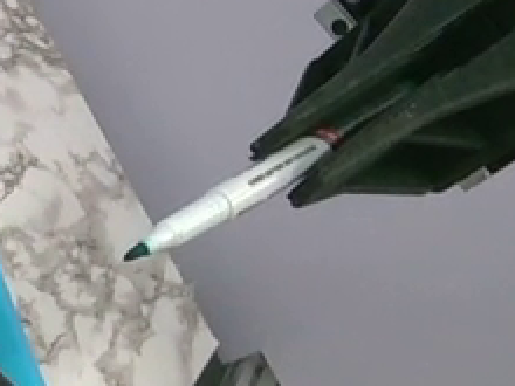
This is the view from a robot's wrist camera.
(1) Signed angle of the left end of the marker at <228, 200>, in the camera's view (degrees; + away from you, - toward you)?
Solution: -39
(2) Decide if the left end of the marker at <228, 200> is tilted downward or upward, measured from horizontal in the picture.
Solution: down
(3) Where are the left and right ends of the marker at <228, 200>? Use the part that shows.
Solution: <124, 259> and <340, 137>
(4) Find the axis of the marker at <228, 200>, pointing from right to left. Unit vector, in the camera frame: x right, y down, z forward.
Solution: [-0.65, 0.40, -0.65]
